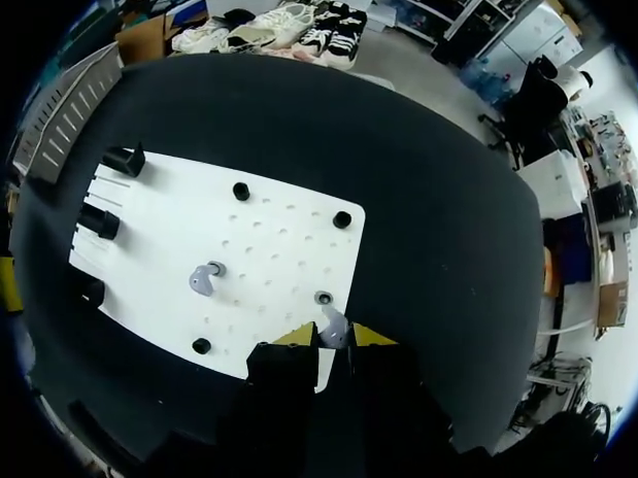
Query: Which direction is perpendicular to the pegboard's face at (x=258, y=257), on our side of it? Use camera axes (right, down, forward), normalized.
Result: [0.17, -0.18, -0.97]
